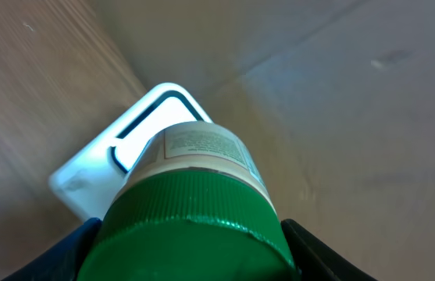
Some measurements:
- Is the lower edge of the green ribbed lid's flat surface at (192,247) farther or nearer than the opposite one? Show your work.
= Normal (right, down, forward): x=0.09, y=0.30, z=-0.95
Result: Farther
